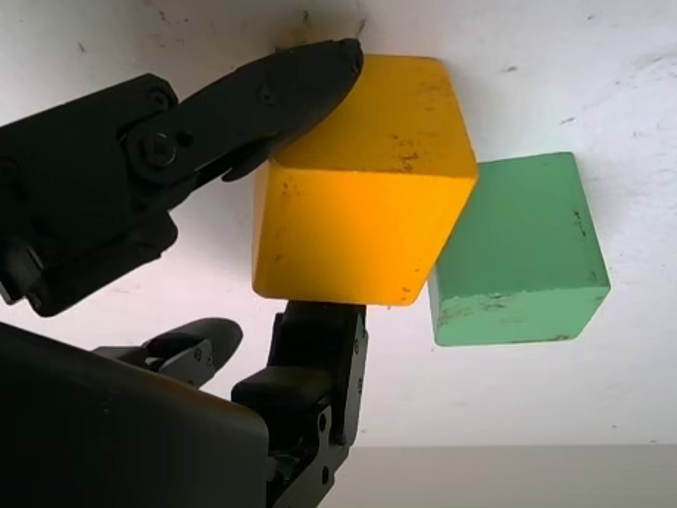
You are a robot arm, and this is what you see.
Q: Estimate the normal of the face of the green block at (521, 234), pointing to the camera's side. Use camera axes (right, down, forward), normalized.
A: [-0.11, -0.46, -0.88]
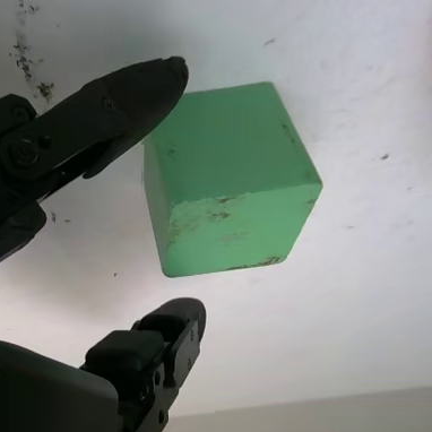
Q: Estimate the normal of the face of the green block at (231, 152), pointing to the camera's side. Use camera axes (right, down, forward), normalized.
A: [0.13, -0.59, -0.80]
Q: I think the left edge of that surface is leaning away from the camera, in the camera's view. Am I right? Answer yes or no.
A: no
